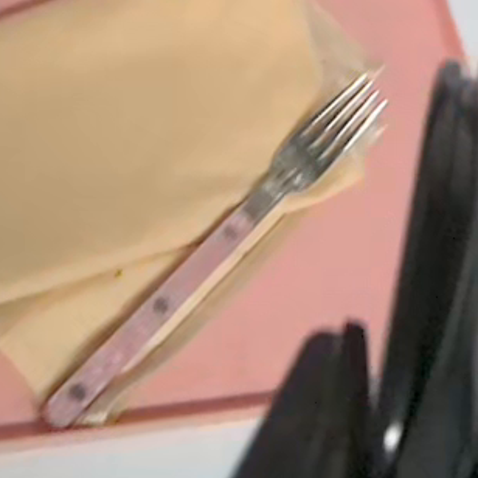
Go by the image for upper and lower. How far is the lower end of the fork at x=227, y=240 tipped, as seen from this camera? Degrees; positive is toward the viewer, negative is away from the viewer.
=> 42
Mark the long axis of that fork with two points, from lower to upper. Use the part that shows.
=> x=49, y=428 and x=377, y=81
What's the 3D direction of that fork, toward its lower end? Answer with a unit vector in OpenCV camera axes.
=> [-0.54, 0.53, -0.65]
